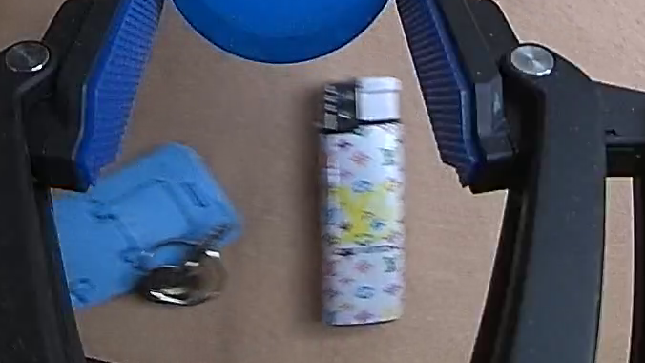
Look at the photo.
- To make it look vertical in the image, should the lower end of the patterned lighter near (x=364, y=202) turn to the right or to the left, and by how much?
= turn it left by 3°
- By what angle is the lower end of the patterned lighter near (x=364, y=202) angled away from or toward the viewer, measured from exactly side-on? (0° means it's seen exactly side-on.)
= away by 12°
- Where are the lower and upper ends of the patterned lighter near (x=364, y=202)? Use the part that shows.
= (x=370, y=323) and (x=356, y=79)
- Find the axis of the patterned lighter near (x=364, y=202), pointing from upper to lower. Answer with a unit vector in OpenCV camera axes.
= x=0.06, y=0.99, z=0.15
